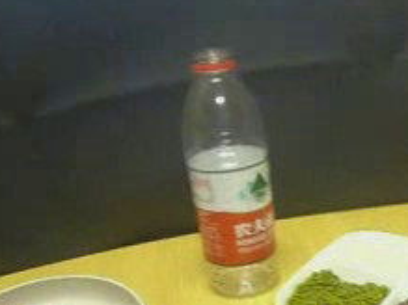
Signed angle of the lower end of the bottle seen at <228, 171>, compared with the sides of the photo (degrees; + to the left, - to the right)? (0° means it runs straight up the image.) -9
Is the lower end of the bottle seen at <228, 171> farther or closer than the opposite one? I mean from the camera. Farther
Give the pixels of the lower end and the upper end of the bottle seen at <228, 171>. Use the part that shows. <247, 295> and <208, 49>
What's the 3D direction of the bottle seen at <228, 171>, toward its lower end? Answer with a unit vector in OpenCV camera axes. x=0.15, y=0.98, z=0.14
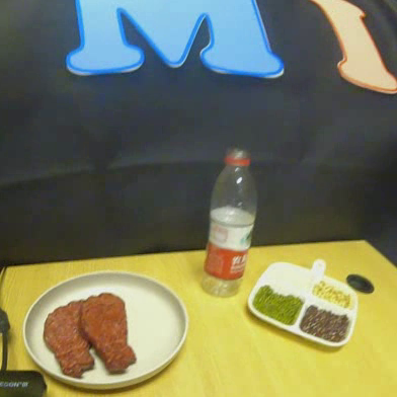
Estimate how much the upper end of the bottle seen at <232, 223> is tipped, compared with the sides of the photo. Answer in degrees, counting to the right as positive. 8
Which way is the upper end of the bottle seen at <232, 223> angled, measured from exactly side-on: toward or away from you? Toward me
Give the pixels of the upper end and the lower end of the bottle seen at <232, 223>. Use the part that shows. <238, 149> and <218, 296>
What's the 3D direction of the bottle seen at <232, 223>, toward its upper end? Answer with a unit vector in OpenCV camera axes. x=0.09, y=-0.98, z=-0.16
